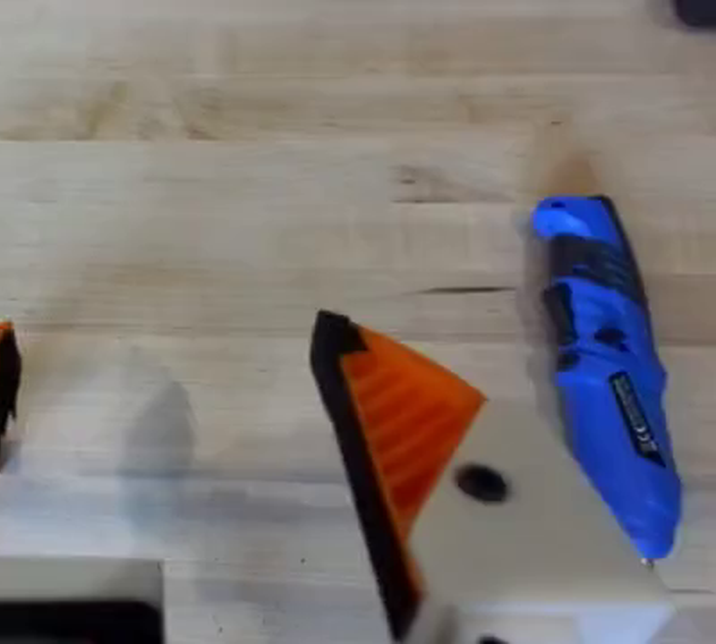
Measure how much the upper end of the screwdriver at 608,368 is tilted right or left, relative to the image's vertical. 12° left
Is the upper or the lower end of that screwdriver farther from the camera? Upper
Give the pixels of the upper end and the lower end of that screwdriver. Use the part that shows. 572,190 and 648,562
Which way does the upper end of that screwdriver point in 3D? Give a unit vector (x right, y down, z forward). x=-0.09, y=-0.97, z=0.24
